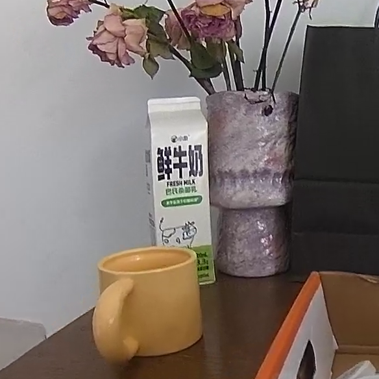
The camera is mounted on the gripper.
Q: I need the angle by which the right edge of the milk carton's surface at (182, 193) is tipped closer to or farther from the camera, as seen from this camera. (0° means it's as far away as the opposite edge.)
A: farther by 11°
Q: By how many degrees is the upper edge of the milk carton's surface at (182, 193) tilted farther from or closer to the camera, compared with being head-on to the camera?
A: closer by 4°
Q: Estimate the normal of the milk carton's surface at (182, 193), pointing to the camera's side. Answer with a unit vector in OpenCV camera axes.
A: [0.21, 0.06, -0.98]
